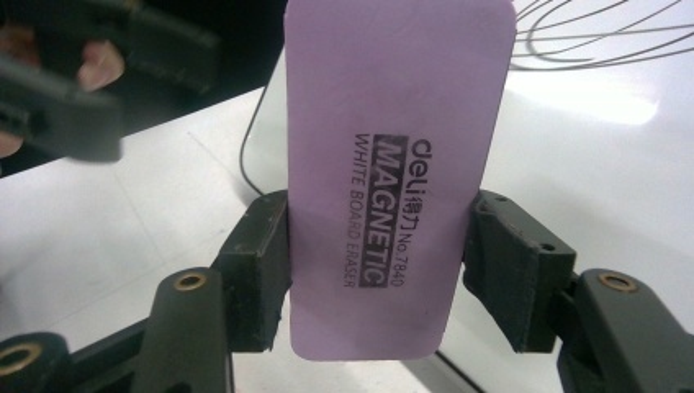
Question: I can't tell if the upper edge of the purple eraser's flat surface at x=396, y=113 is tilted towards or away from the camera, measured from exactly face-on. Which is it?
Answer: towards the camera

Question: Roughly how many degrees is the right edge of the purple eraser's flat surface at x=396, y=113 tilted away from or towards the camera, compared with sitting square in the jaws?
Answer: 3° away from the camera

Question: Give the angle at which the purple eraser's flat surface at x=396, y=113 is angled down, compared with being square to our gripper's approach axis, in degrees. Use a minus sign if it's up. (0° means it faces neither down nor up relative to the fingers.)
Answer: 7

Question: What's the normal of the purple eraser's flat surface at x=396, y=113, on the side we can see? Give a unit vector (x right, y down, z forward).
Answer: (0.05, 0.42, -0.90)

